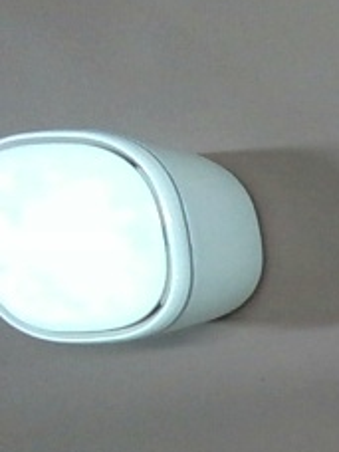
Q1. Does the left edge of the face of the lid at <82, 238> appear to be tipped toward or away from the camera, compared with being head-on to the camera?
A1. Away

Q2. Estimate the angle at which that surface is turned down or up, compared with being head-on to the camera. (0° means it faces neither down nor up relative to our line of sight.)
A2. Down by 3°

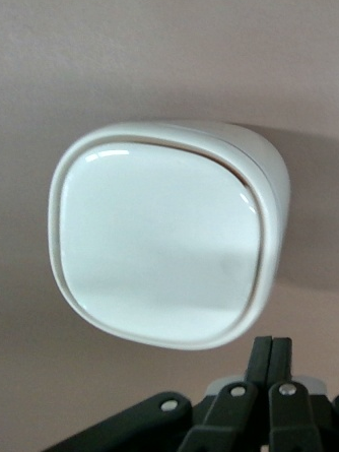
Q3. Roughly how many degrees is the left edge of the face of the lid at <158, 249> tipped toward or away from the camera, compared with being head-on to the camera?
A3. Away by 25°

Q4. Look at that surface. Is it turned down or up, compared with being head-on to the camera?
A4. Down

